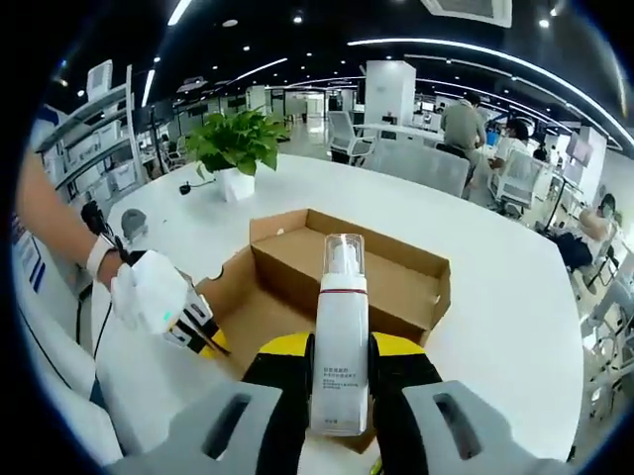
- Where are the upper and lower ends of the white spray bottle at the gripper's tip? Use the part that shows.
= (344, 234) and (337, 435)
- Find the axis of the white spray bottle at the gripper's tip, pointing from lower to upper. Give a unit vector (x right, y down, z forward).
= [0.09, -0.80, 0.60]
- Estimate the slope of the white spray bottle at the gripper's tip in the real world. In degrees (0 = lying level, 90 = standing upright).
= 14°
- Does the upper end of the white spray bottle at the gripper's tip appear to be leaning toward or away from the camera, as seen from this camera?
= Away from the camera
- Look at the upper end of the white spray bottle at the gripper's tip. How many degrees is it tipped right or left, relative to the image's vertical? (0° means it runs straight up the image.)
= 2° right
